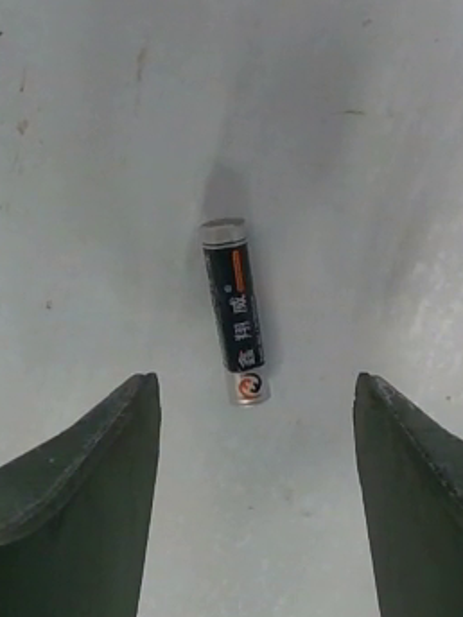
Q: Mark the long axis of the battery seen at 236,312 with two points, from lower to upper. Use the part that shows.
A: 251,405 and 221,219
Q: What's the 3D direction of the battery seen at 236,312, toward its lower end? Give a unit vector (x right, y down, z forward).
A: x=0.16, y=0.94, z=0.30
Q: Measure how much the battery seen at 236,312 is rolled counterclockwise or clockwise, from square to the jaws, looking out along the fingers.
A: 9 degrees counterclockwise.
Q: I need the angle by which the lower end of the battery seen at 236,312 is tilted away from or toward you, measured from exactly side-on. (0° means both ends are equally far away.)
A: 18 degrees away from me.
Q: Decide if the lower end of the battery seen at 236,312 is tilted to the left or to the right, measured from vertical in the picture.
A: To the right.
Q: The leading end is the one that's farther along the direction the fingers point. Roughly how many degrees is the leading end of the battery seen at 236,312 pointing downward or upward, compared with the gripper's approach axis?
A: 58 degrees upward.
